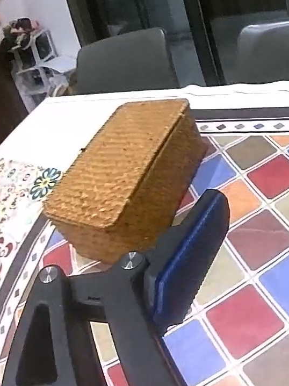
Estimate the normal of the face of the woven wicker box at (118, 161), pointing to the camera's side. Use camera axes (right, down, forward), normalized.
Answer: x=-0.44, y=-0.67, z=-0.60
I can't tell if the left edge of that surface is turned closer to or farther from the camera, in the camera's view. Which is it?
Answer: Farther
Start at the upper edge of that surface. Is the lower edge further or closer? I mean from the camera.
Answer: Closer
